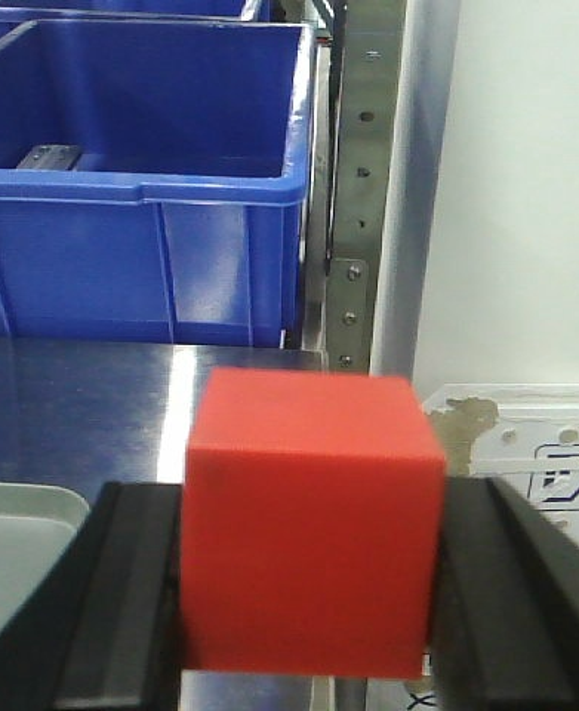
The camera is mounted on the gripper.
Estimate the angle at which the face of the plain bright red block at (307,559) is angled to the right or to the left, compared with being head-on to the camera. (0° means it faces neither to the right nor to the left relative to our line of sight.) 6° right.
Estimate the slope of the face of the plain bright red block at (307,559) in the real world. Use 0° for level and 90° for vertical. 86°.
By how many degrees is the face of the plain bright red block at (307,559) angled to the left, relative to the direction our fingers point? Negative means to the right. -4
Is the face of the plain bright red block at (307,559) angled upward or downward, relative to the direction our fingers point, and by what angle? 2° down.
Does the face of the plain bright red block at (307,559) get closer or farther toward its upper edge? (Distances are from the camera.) Closer.
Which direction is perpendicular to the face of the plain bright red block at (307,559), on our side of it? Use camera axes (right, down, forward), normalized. [0.06, 0.42, -0.91]
